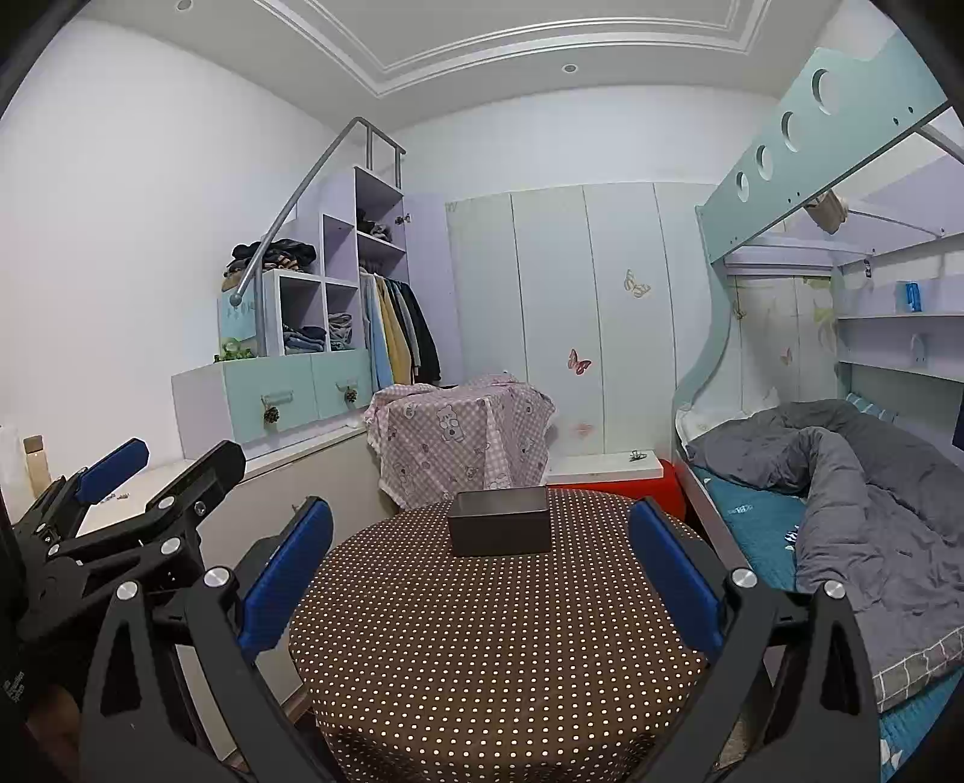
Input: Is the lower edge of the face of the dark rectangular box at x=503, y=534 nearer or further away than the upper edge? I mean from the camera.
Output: Further away
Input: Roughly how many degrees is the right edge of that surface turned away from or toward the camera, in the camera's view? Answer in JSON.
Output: {"direction": "toward", "degrees": 2}
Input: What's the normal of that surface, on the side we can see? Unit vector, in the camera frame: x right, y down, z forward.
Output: x=-0.09, y=0.12, z=-0.99
